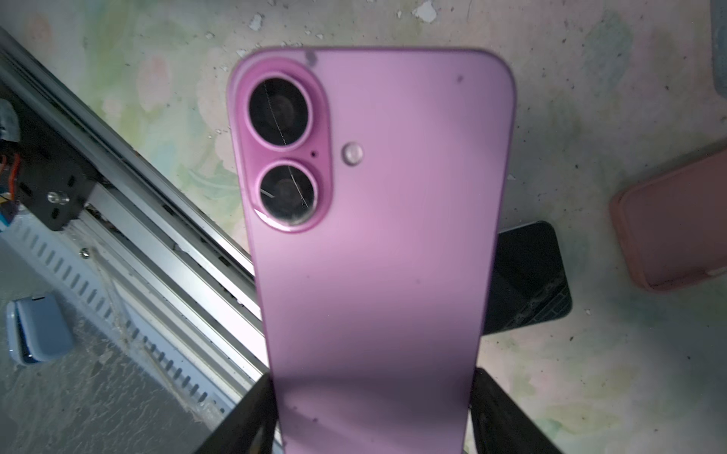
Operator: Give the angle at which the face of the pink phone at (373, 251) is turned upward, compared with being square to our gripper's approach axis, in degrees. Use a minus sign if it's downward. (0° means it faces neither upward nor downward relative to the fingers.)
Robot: 9
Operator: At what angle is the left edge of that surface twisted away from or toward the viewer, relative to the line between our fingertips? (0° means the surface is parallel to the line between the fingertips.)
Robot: 0°
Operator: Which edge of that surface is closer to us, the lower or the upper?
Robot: the upper edge
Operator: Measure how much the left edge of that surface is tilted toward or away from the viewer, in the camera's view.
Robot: toward the viewer by 2°
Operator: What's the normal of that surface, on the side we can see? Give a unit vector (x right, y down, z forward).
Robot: (-0.01, 0.27, -0.96)
